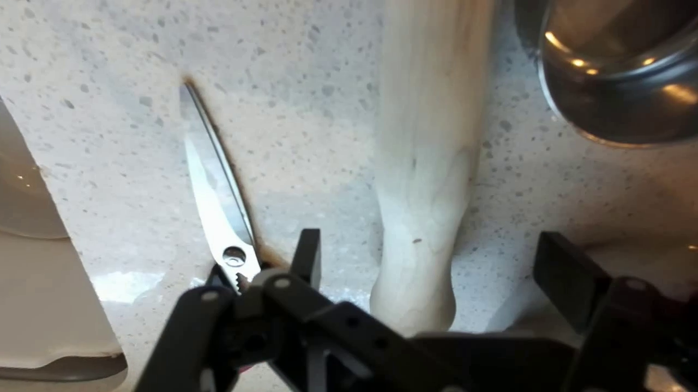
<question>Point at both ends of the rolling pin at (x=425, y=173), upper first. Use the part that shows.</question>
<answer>(x=442, y=0) and (x=409, y=336)</answer>
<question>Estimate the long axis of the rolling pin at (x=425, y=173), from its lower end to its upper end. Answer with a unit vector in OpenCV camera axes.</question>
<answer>(-0.03, -0.79, -0.61)</answer>
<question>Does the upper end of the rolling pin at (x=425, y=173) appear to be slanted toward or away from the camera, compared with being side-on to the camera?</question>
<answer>Toward the camera.</answer>
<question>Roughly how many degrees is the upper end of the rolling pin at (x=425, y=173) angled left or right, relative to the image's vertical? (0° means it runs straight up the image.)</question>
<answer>6° right.</answer>
